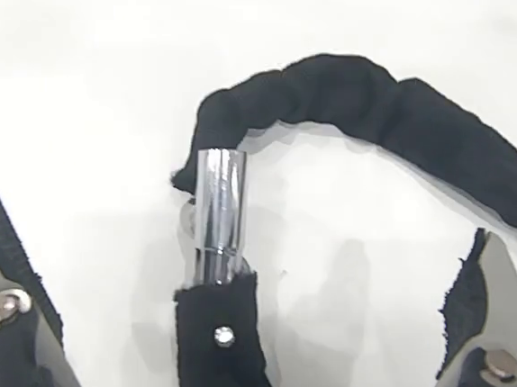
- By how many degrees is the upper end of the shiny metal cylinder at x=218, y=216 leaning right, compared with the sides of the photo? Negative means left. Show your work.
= Ends: upper x=221, y=148; lower x=216, y=286
Result: 2
